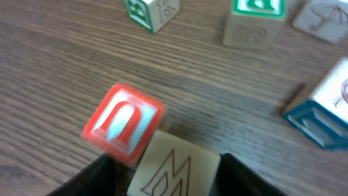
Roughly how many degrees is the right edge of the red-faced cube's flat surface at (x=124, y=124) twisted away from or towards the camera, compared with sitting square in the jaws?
towards the camera by 4 degrees

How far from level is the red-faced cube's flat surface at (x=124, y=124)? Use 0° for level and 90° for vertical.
2 degrees

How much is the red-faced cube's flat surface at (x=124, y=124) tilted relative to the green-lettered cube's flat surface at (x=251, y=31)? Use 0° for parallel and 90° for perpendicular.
87 degrees

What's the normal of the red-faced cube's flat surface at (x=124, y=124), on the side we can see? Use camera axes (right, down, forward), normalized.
(-0.07, -0.31, -0.95)

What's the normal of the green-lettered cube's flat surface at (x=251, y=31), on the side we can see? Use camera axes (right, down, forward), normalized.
(-0.23, 0.91, -0.33)

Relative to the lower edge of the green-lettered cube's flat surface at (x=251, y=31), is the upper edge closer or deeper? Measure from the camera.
closer

